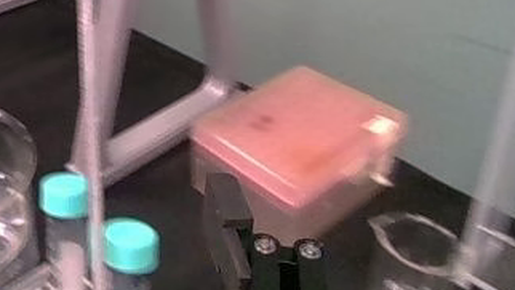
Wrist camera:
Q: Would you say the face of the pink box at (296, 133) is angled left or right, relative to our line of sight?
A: Right.
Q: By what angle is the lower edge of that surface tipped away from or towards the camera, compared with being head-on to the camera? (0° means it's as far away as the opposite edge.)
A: 52 deg towards.
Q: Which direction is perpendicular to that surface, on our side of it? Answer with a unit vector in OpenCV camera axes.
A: [0.10, -0.77, -0.63]
